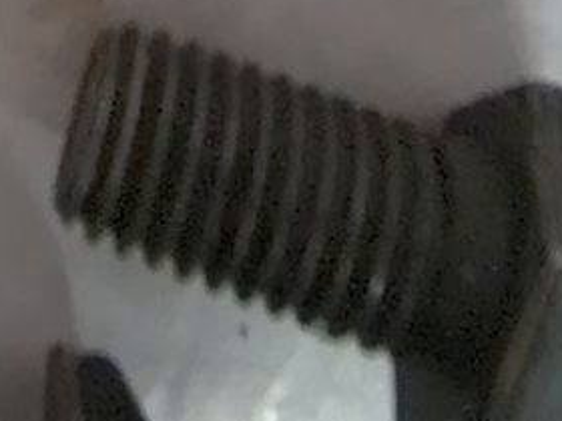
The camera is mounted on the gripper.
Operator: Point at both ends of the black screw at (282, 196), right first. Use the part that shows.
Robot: (515, 294) and (73, 108)
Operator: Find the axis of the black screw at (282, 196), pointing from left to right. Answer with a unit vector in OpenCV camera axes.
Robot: (0.94, 0.33, 0.09)
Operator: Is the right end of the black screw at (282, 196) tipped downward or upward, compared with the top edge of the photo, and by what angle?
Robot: 23° down
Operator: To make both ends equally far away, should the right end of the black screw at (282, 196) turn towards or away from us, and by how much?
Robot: Turn it 5° towards us
